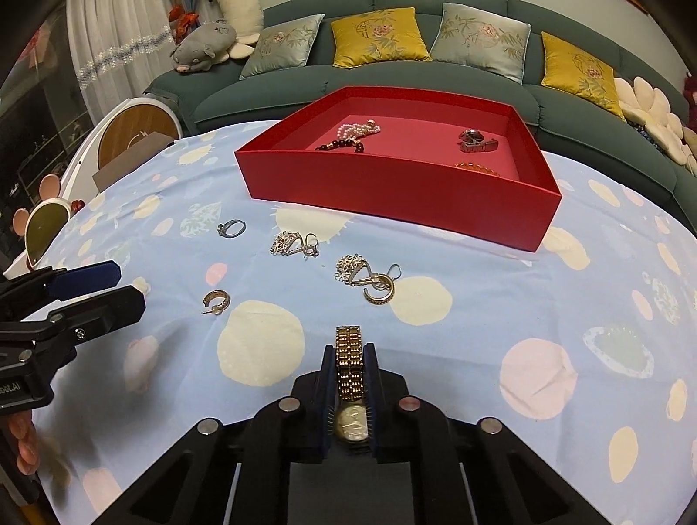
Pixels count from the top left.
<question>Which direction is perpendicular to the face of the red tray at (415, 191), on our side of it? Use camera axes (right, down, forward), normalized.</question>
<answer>(-0.37, 0.71, -0.59)</answer>
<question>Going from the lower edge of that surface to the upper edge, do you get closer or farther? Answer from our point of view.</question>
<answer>closer</answer>
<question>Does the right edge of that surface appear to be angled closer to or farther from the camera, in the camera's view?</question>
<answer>closer</answer>
